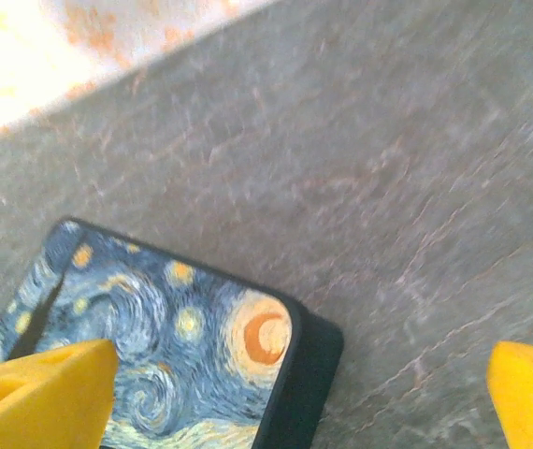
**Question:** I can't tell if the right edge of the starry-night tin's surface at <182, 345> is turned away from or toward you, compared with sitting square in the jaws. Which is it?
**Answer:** toward

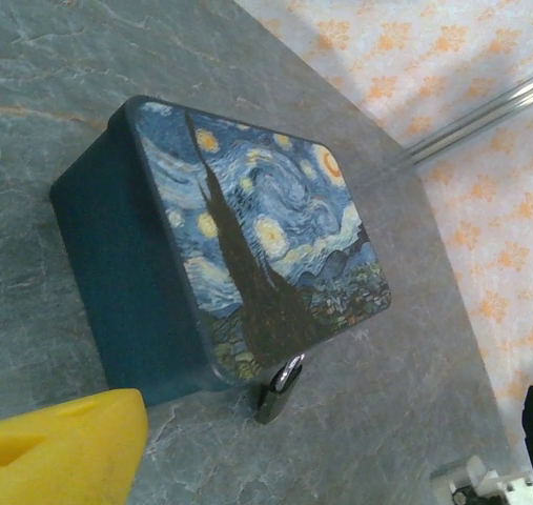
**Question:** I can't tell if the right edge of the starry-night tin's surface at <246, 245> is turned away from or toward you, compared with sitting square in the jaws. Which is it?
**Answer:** away

